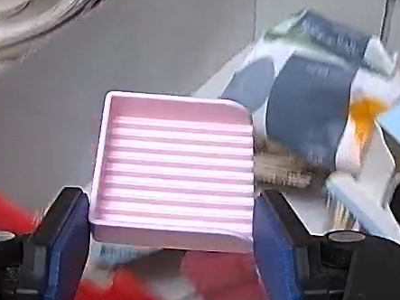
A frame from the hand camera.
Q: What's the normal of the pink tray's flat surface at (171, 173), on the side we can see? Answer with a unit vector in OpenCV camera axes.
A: (0.09, -0.56, -0.82)
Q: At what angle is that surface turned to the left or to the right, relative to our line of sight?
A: To the right by 4 deg.
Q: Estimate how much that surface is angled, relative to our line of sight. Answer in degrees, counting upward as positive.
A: 32
